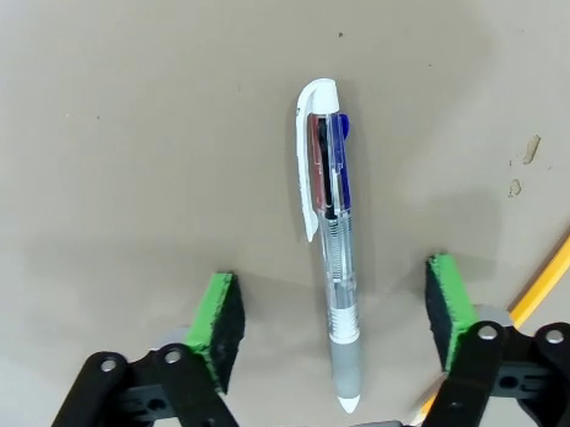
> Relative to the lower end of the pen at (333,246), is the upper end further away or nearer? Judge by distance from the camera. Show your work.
Ends: upper (313,79); lower (352,412)
Axis, lower to upper (right, down, forward): (-0.15, -0.87, -0.46)
Result: Nearer.
